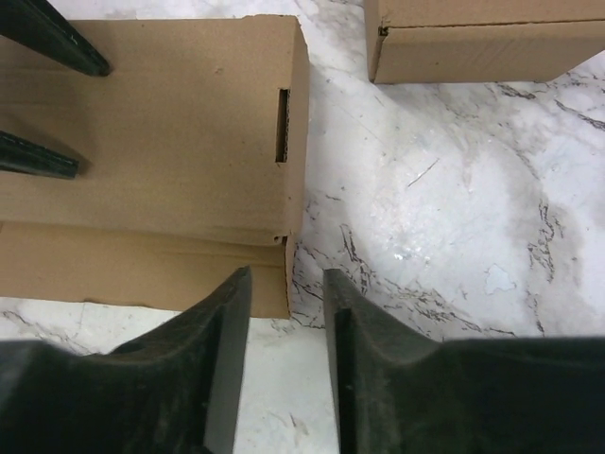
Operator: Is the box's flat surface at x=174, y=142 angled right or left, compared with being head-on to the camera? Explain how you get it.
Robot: Normal (right, down, forward): x=-0.10, y=0.03, z=-0.99
Result: Left
